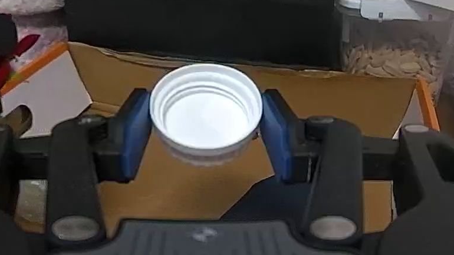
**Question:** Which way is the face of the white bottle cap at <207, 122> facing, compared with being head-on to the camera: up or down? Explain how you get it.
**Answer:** Normal (right, down, forward): [0.05, -0.54, -0.84]
Result: up

